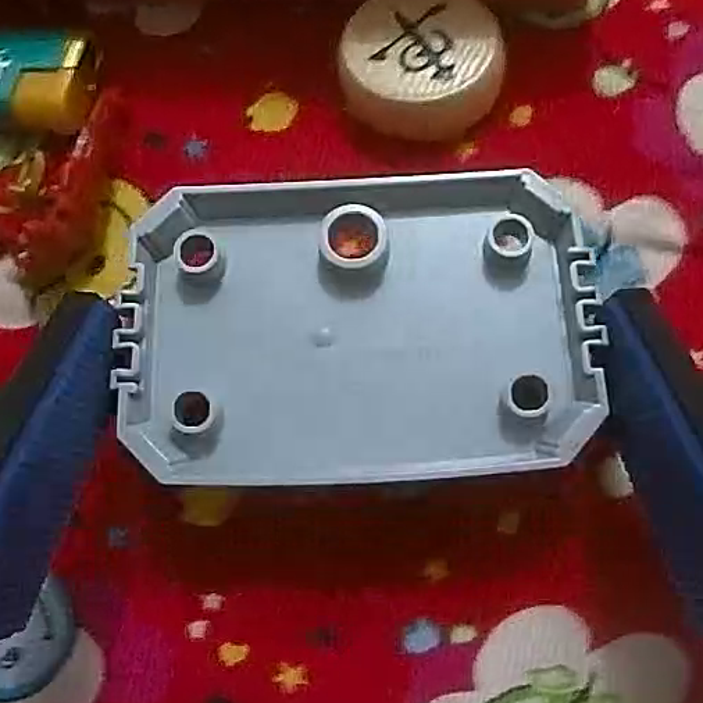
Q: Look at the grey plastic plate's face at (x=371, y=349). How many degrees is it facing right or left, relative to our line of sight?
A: 1° left
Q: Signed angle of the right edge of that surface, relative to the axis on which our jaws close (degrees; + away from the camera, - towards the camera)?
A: -2
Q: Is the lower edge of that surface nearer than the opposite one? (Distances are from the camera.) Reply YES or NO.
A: YES
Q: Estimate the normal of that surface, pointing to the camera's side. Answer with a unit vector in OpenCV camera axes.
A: (-0.04, -0.29, -0.96)
